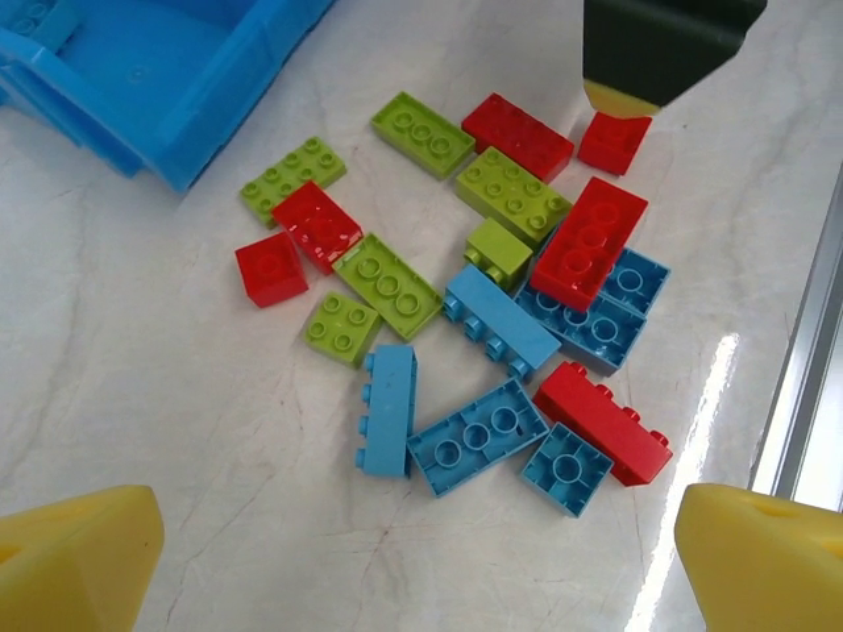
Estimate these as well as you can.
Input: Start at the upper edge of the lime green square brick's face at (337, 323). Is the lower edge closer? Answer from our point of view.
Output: yes
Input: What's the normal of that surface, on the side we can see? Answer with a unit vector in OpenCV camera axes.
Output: (-0.06, -0.33, -0.94)
